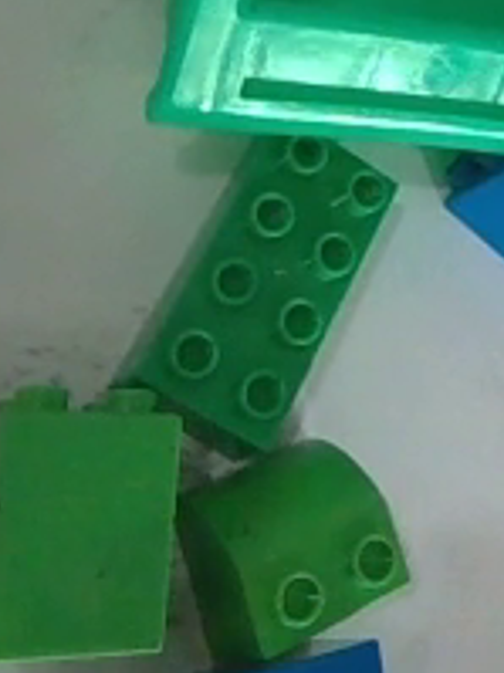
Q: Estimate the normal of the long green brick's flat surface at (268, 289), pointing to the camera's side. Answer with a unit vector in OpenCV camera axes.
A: [0.39, -0.11, -0.91]
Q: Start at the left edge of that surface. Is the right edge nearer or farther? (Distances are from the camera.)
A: farther
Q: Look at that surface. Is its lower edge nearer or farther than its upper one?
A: nearer
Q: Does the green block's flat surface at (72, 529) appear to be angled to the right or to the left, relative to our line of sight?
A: right
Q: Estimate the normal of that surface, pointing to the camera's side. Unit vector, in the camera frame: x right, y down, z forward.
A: [0.34, -0.15, -0.93]
